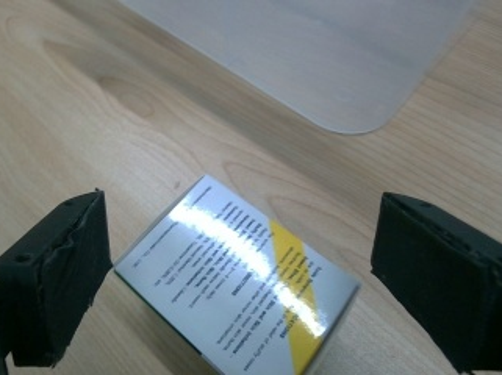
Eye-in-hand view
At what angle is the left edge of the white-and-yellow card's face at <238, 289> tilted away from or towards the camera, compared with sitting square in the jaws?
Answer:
Away from the camera by 1°.
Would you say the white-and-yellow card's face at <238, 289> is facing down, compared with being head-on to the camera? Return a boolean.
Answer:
False
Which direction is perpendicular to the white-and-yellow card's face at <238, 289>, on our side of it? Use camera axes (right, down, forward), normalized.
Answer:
x=0.09, y=-0.48, z=-0.87
